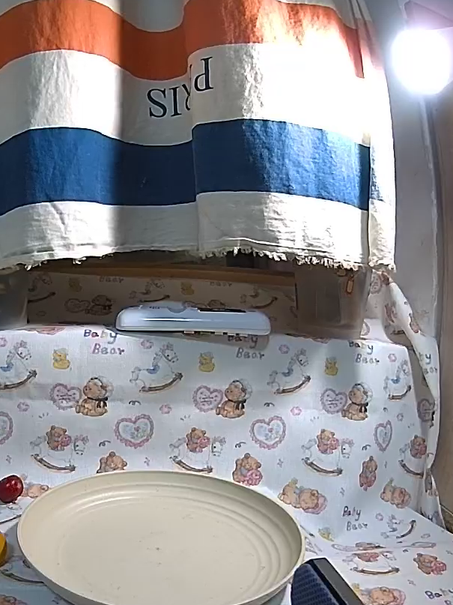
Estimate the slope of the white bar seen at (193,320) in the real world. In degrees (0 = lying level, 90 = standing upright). 1 degree
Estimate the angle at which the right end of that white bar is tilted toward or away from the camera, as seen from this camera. Away by 2 degrees
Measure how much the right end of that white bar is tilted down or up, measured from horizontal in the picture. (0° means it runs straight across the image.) Down by 4 degrees
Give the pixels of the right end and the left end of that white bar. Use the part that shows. (270,326) and (115,317)
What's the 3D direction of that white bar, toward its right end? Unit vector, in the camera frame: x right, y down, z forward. (0.99, 0.06, 0.11)
